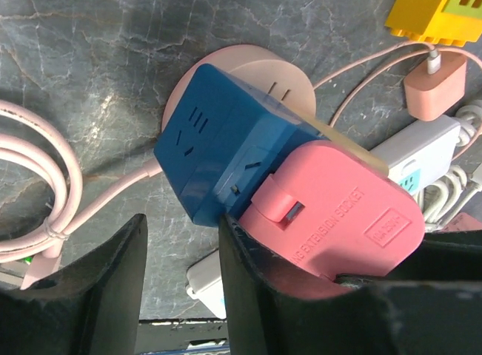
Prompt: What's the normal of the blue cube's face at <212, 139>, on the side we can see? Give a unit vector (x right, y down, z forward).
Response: x=-0.62, y=-0.23, z=-0.75

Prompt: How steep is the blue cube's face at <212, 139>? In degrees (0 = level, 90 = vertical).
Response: 87 deg

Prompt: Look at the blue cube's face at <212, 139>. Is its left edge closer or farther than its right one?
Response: farther

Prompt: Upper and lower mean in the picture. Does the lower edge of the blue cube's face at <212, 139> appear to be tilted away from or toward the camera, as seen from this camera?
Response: toward

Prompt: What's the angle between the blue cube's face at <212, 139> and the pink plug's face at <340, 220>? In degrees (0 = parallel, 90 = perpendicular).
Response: 54 deg

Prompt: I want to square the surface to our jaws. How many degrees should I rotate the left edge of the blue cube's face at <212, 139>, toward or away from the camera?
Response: turn it toward the camera by 47 deg

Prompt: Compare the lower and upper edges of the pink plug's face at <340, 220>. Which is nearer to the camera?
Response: upper

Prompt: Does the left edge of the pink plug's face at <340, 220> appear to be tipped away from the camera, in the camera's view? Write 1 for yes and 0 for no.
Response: 0

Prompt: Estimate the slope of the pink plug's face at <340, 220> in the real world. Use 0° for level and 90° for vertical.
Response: 33 deg

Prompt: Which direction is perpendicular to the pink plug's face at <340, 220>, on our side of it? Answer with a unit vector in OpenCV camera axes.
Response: x=0.09, y=0.31, z=-0.95

